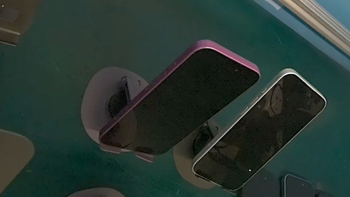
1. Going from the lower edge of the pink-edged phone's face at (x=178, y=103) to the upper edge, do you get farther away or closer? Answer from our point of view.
closer
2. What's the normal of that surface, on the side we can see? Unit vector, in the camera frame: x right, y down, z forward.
(0.03, 0.82, -0.57)
